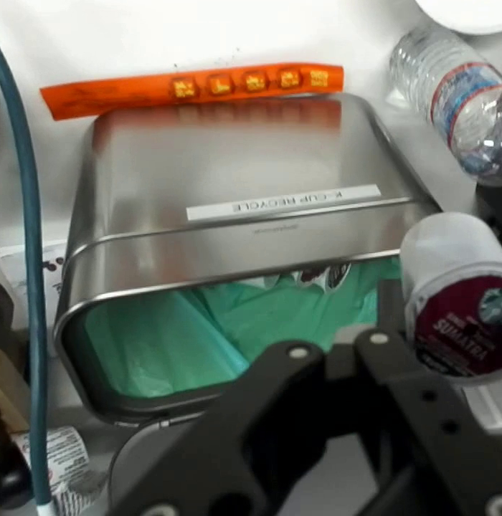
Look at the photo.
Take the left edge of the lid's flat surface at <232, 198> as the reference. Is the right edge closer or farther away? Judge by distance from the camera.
closer
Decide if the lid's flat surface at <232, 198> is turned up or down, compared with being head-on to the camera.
up
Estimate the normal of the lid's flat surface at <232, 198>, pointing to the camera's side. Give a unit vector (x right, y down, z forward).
x=-0.08, y=-0.74, z=-0.66
